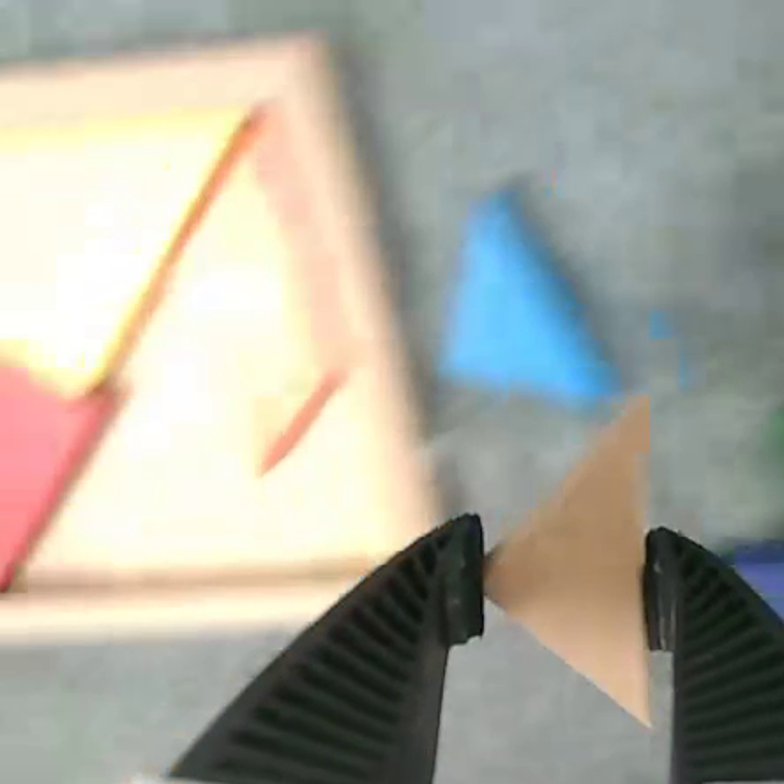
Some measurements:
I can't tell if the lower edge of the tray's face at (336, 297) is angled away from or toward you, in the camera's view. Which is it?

Away from me

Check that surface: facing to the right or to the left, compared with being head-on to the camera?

To the left

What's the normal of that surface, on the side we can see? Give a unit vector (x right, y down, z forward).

[-0.26, 0.50, -0.83]

